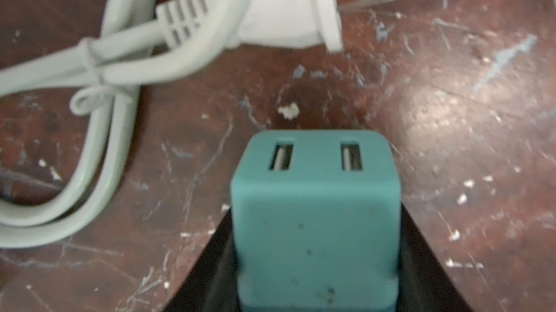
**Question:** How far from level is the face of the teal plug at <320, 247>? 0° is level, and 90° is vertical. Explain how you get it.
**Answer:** Normal (right, down, forward): [-0.16, 0.51, -0.84]
Up: [-0.16, 0.57, -0.81]
Result: 4°

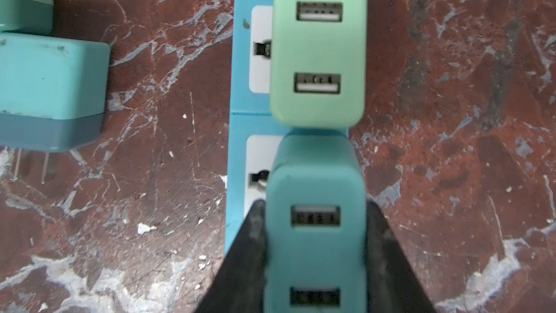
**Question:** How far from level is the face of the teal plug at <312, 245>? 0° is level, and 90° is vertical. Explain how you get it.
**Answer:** Normal (right, down, forward): [-0.09, 0.26, -0.96]
Up: [-0.12, 0.28, -0.95]
Result: 2°

